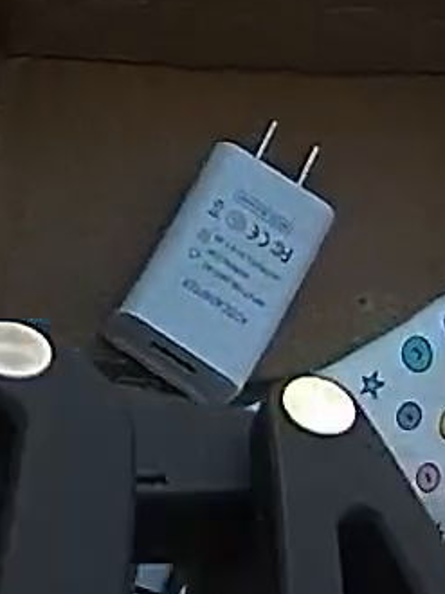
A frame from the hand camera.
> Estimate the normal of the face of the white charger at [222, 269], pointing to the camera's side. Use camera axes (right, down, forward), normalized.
(0.32, -0.25, -0.91)
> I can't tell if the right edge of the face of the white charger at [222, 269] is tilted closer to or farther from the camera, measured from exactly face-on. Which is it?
Farther from the camera
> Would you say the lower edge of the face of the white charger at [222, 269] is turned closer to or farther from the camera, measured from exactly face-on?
Closer to the camera
